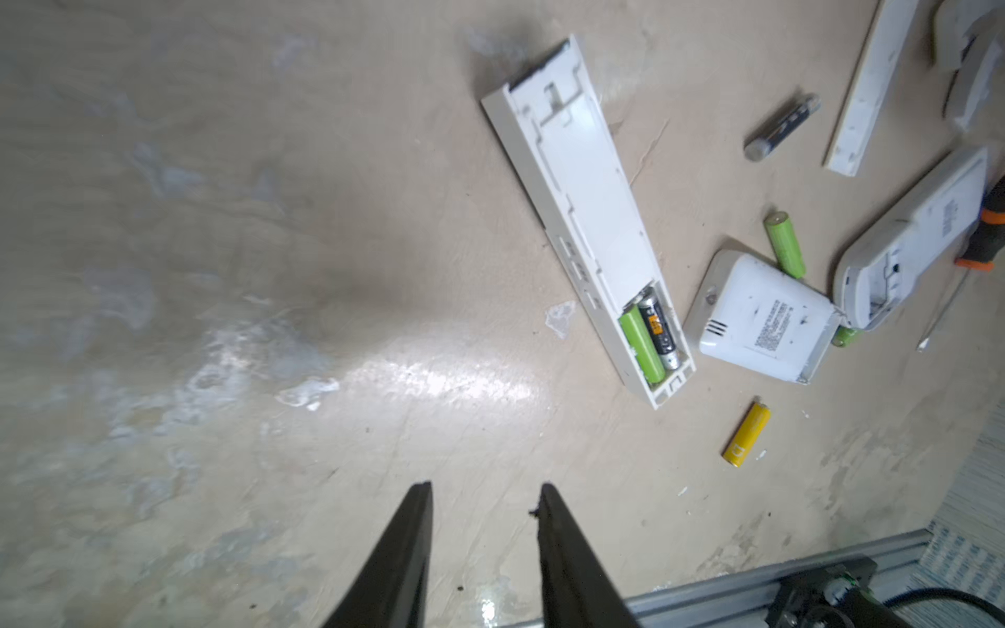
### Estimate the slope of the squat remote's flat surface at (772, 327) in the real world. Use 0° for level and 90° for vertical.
2 degrees

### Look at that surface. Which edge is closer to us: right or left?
the left edge

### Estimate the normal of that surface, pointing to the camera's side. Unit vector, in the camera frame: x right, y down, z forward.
[0.38, 0.30, -0.88]

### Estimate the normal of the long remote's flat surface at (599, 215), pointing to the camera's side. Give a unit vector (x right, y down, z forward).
[0.37, 0.33, -0.87]

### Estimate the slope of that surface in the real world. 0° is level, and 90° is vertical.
3 degrees

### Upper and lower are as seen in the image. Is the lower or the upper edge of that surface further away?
the lower edge

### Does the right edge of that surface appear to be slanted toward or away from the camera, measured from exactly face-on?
away from the camera

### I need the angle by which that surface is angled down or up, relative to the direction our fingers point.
8 degrees up

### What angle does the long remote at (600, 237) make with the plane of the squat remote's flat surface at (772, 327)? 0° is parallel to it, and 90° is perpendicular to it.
2 degrees

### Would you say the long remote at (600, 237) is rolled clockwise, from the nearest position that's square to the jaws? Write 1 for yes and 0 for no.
0

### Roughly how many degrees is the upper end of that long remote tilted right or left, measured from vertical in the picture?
24 degrees left

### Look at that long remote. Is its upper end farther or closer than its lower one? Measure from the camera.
closer

